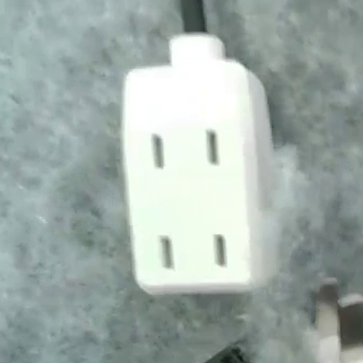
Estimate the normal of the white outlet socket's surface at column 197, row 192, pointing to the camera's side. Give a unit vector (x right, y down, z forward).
(-0.41, -0.06, -0.91)
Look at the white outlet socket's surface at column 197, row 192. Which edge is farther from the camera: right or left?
the left edge
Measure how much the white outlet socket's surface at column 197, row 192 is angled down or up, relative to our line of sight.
2 deg up
